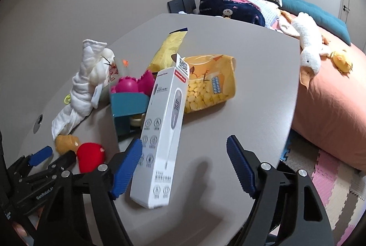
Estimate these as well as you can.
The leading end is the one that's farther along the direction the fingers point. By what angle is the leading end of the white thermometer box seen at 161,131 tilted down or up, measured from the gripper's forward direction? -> 49° up
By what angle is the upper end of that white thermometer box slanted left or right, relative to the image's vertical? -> 11° right
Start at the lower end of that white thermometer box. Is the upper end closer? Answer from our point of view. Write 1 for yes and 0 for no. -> 0
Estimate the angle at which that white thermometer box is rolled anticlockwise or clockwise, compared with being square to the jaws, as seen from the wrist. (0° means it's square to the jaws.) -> 10° clockwise
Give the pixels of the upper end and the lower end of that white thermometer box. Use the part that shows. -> 178,54 and 149,208
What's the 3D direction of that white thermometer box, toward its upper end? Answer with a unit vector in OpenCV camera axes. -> [0.14, -0.94, 0.30]
